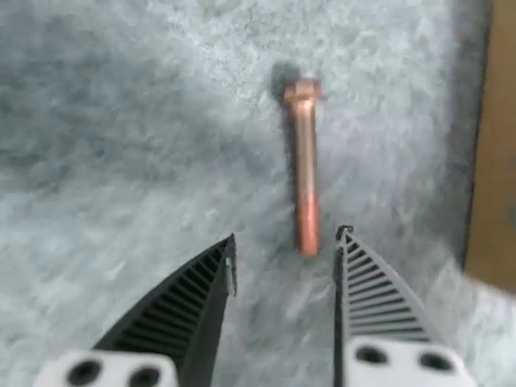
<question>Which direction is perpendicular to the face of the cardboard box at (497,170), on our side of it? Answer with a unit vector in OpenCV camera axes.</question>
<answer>[-0.96, -0.11, -0.24]</answer>
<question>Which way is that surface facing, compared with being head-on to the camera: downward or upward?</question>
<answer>up</answer>
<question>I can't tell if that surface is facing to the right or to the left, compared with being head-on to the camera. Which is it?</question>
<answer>left</answer>
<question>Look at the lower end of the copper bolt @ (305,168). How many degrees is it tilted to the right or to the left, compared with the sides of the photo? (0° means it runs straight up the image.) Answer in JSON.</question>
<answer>{"direction": "right", "degrees": 2}</answer>
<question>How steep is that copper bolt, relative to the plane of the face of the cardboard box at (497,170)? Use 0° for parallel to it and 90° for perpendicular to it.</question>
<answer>11 degrees</answer>
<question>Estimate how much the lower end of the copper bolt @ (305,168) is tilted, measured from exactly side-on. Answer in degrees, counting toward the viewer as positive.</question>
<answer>-3</answer>
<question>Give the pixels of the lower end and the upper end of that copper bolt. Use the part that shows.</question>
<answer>(308,255) and (302,78)</answer>
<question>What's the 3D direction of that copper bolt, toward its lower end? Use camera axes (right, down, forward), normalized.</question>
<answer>[0.05, 0.99, 0.12]</answer>
